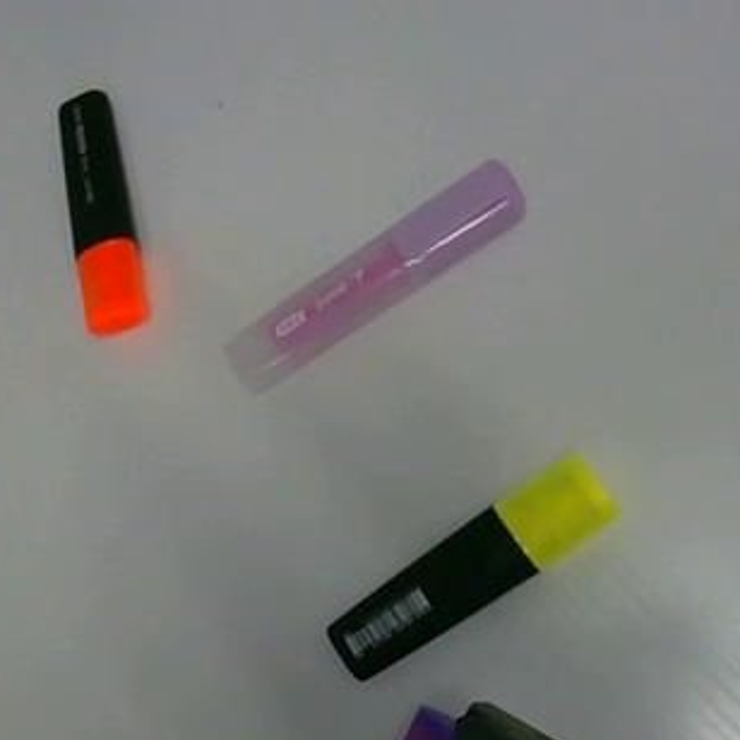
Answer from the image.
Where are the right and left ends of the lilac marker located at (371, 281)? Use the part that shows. (518, 184) and (236, 370)
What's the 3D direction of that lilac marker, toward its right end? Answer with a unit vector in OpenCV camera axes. (0.85, -0.52, -0.07)
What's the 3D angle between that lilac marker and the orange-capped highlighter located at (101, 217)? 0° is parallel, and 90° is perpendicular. 75 degrees
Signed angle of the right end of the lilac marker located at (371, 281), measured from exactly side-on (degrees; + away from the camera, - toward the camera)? -2
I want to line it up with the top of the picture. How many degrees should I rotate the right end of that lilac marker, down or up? turn it down by 33 degrees
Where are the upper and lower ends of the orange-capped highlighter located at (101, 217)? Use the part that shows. (80, 91) and (121, 333)
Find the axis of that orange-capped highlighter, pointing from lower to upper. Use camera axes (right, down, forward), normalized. (-0.21, -0.91, 0.36)
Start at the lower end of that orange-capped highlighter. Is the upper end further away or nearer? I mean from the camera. further away
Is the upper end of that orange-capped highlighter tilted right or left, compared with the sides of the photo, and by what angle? left by 9 degrees
